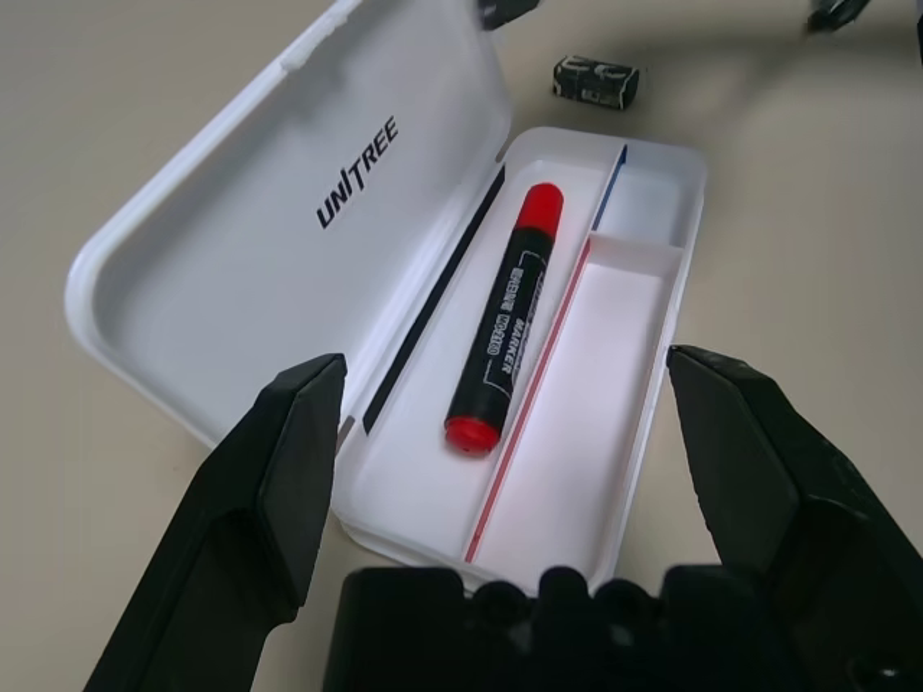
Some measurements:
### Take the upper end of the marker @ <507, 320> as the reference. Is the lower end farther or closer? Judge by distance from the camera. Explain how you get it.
Ends: lower <465, 452>; upper <550, 183>
Axis, upper to lower (right, down, forward): (-0.28, 0.78, -0.56)
Result: Closer

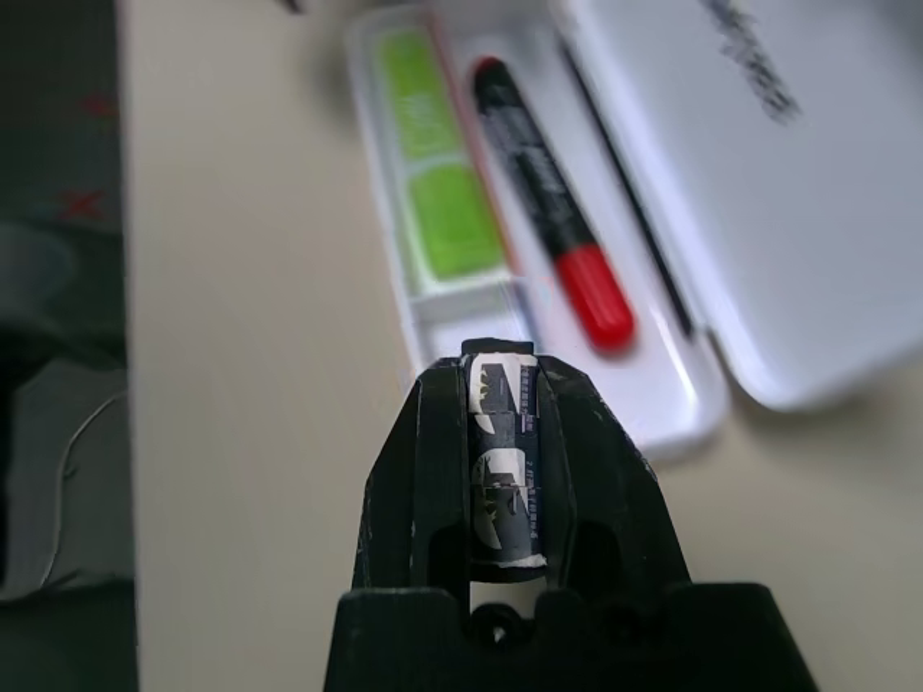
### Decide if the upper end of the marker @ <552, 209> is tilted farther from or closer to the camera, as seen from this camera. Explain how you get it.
Ends: upper <476, 64>; lower <623, 347>
Axis, lower to upper (right, down, forward): (-0.34, -0.87, 0.36)
Result: Farther from the camera

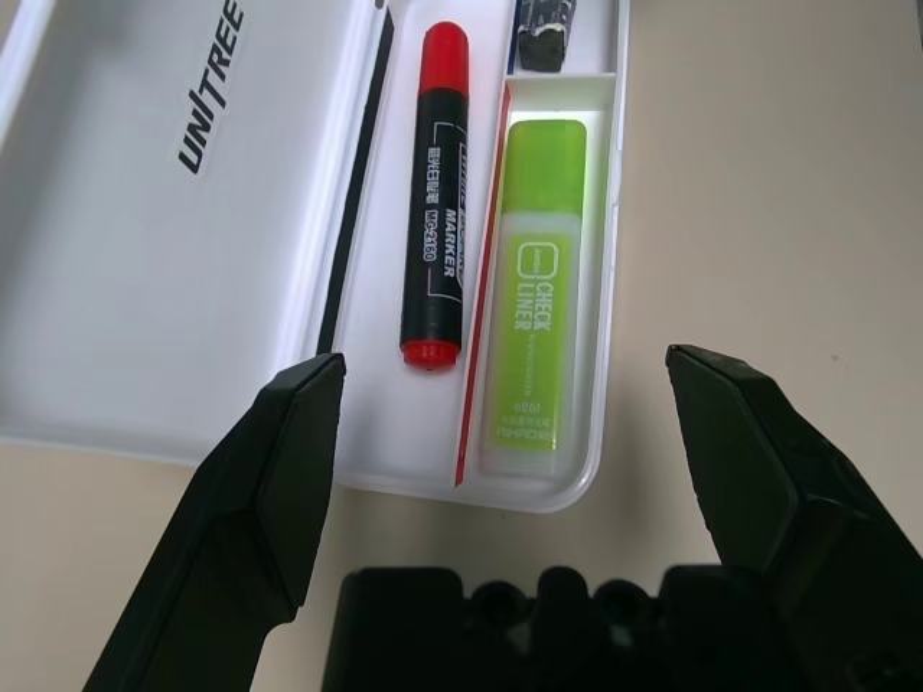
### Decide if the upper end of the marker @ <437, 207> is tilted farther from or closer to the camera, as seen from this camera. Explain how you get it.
Ends: upper <446, 22>; lower <429, 369>
Axis, lower to upper (right, down, forward): (0.03, -0.95, 0.30)
Result: Farther from the camera

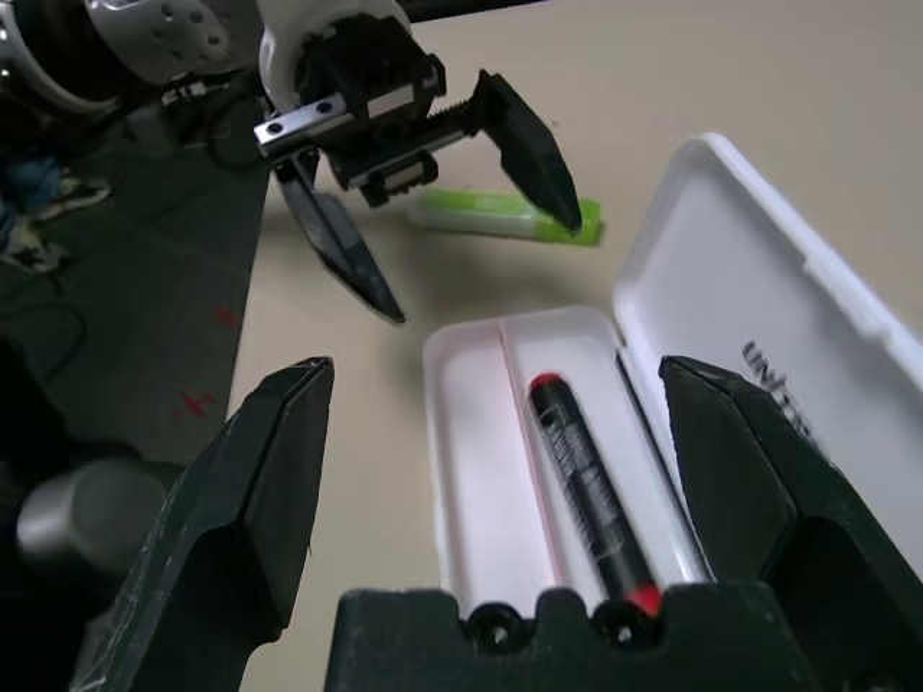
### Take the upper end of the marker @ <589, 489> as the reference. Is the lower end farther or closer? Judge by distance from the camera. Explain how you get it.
Ends: lower <644, 619>; upper <540, 375>
Axis, upper to lower (right, down, forward): (0.22, 0.70, -0.68)
Result: Closer

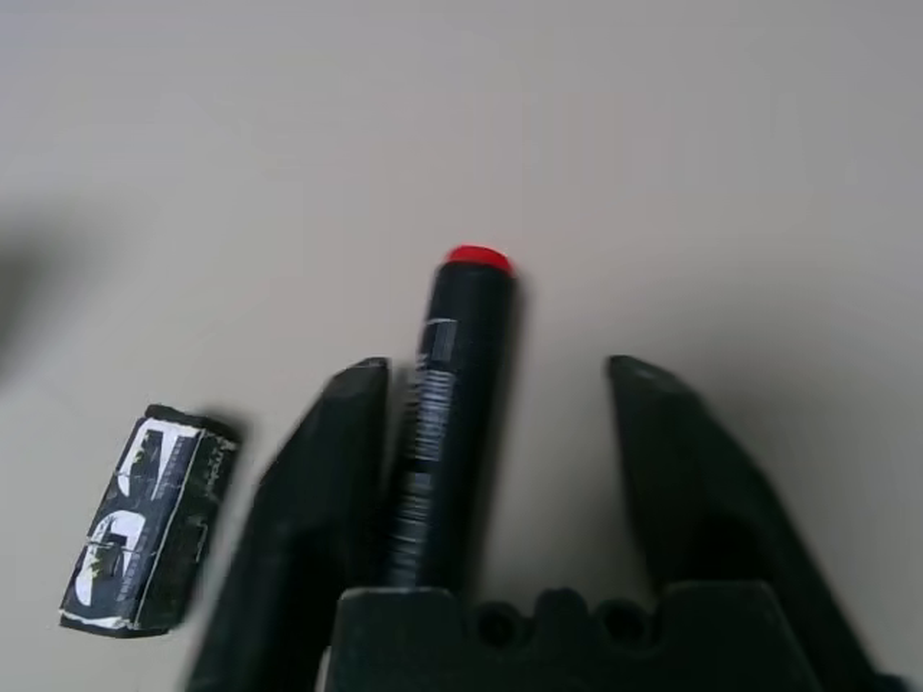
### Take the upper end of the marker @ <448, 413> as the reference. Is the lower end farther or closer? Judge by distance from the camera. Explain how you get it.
Ends: lower <415, 590>; upper <480, 247>
Axis, upper to lower (right, down, forward): (-0.16, 0.88, -0.45)
Result: Closer

